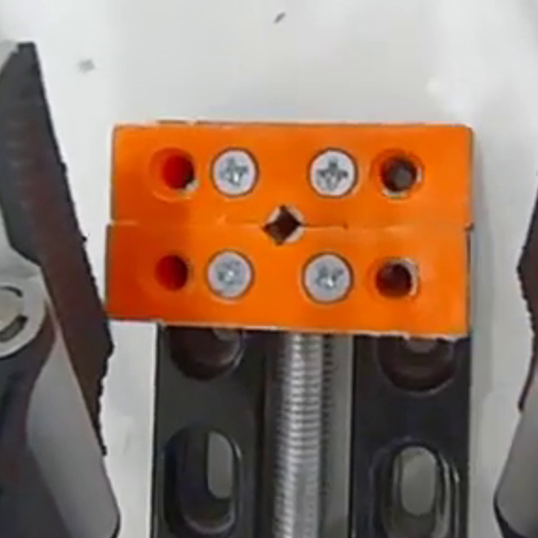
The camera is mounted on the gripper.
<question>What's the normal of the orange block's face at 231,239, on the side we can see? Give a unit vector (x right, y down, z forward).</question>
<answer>(-0.12, 0.08, -0.99)</answer>
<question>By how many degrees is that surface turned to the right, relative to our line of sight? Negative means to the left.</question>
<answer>-9</answer>
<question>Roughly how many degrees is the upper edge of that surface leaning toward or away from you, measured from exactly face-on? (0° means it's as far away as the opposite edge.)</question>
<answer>Toward by 3°</answer>
